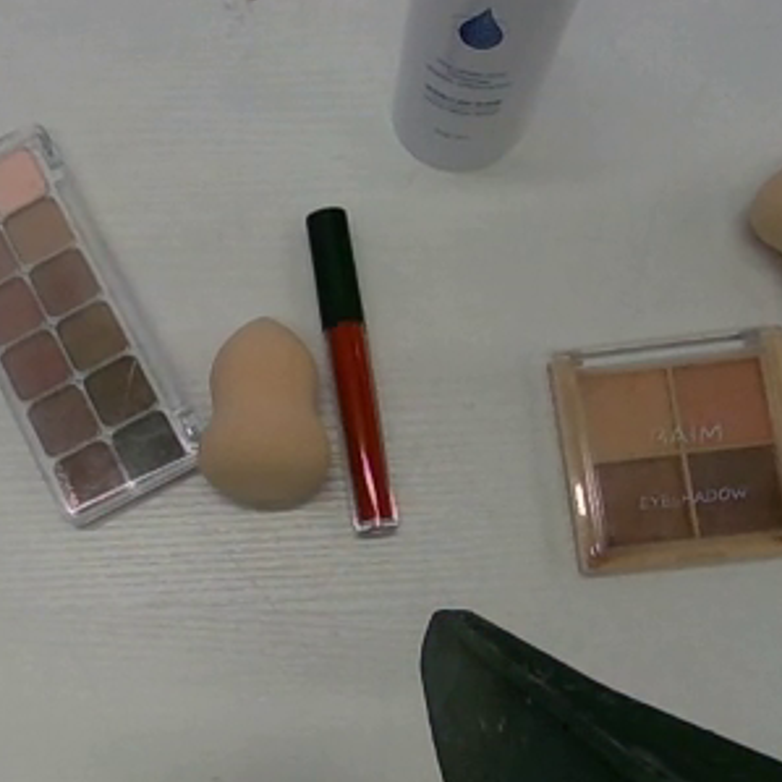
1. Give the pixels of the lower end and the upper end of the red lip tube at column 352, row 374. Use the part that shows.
column 380, row 535 and column 323, row 209
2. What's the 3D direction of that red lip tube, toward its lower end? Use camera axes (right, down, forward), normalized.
(0.18, 0.96, -0.21)
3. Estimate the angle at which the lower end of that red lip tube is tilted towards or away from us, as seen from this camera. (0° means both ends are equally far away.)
14° towards us
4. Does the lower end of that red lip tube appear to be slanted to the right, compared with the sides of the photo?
yes
